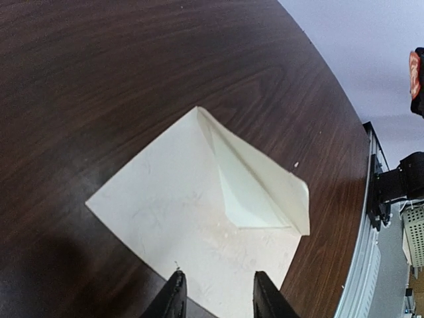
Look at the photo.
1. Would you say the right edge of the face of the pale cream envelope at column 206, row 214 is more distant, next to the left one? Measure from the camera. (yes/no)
yes
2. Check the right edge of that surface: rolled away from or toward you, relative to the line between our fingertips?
away from me
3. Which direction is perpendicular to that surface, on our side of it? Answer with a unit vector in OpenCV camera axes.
x=0.55, y=-0.29, z=-0.79
